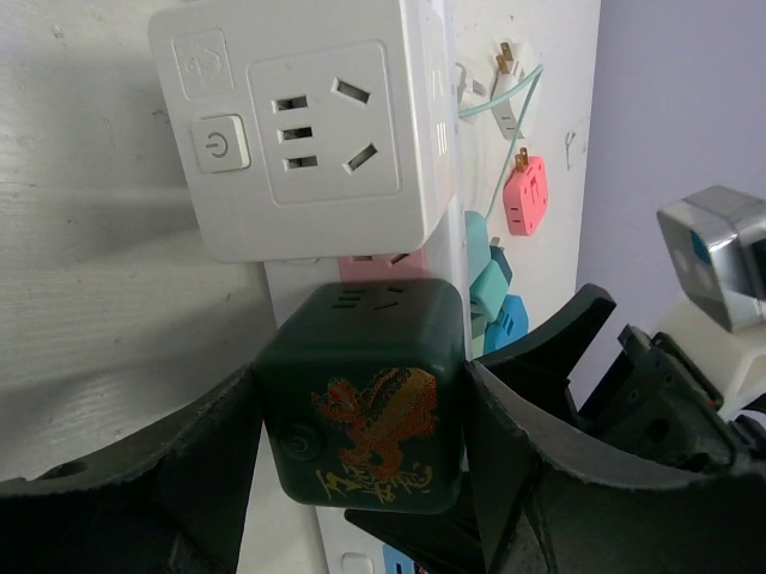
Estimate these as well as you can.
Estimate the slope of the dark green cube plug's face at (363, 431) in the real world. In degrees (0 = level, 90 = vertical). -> 64 deg.
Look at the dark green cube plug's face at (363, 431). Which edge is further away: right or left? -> Left.
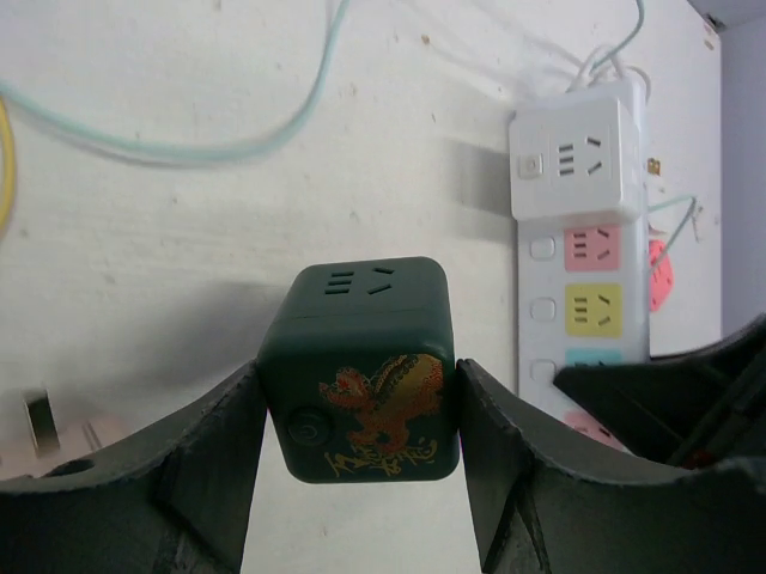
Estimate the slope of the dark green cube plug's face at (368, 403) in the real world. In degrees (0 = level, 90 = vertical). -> 49 deg.
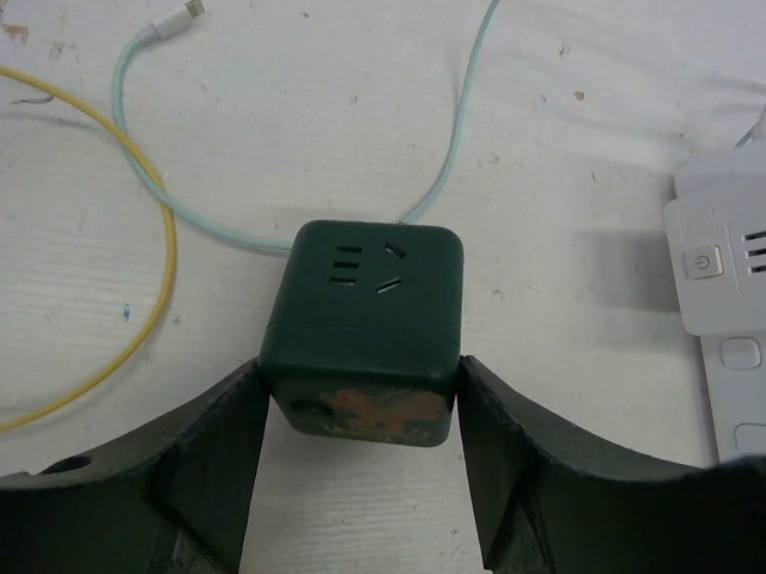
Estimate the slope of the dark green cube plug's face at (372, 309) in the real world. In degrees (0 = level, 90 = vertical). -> 31 deg.
